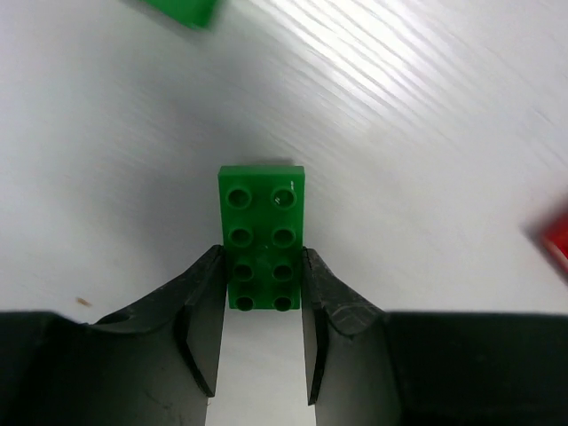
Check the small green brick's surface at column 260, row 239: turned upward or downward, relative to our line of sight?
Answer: downward
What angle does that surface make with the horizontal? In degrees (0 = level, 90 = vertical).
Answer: 3 degrees
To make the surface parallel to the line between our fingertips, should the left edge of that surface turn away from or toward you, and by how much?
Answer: turn it 1 degree away from me
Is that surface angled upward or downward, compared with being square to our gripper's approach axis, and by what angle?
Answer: 25 degrees upward
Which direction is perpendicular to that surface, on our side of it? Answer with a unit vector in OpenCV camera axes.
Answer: x=0.03, y=0.42, z=-0.91
